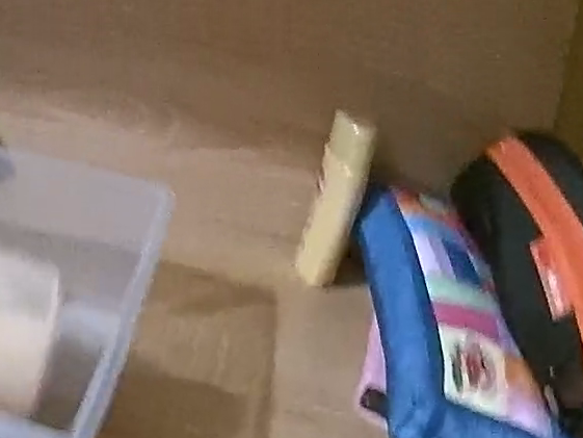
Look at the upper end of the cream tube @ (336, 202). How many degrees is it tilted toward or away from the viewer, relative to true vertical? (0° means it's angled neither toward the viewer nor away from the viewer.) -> toward by 1°
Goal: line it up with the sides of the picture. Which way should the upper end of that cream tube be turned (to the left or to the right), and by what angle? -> turn it left by 17°
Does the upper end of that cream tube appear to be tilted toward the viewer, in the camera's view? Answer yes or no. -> yes
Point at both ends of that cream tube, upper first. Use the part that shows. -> (359, 118) and (309, 284)
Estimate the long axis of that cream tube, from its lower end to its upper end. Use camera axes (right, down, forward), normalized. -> (0.28, -0.85, -0.45)
